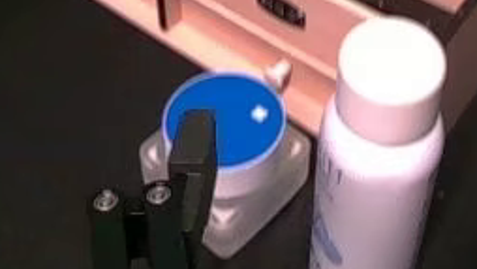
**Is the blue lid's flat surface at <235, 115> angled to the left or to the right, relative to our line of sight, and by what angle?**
left by 4 deg

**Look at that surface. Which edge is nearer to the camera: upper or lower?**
lower

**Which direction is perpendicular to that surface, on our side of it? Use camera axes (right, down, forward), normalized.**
(-0.06, -0.60, -0.80)

